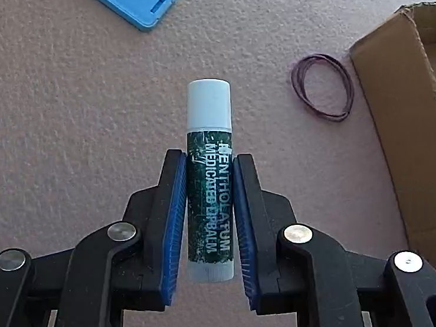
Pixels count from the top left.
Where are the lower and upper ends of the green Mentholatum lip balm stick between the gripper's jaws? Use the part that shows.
(210, 281) and (209, 79)
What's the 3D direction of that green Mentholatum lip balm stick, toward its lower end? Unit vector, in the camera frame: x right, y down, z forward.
(0.01, 1.00, -0.07)
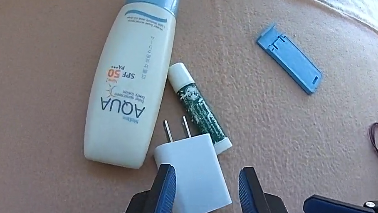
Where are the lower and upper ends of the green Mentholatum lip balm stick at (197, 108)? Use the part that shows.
(225, 150) and (170, 65)
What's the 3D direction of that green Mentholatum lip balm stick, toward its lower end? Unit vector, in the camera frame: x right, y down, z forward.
(0.53, 0.83, -0.20)
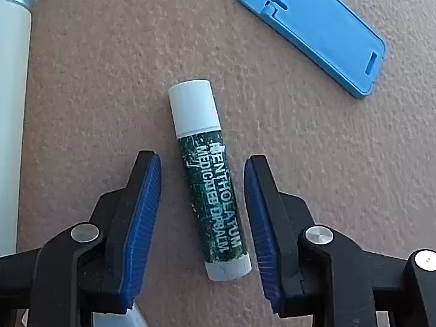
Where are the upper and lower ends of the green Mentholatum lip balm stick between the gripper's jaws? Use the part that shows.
(186, 80) and (233, 279)
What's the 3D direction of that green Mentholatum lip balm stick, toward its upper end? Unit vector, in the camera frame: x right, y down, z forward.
(-0.23, -0.97, -0.01)
